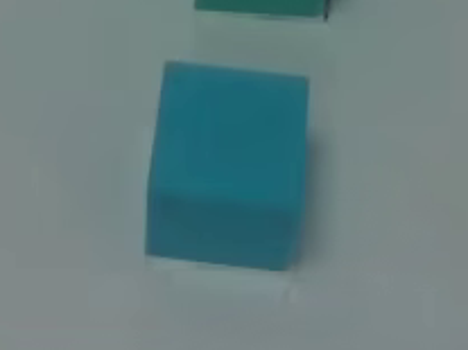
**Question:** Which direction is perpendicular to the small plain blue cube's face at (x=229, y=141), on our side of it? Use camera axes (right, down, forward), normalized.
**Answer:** x=0.07, y=-0.39, z=-0.92

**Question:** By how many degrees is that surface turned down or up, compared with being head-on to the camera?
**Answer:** 25° up

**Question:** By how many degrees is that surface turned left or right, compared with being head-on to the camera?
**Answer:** 4° right

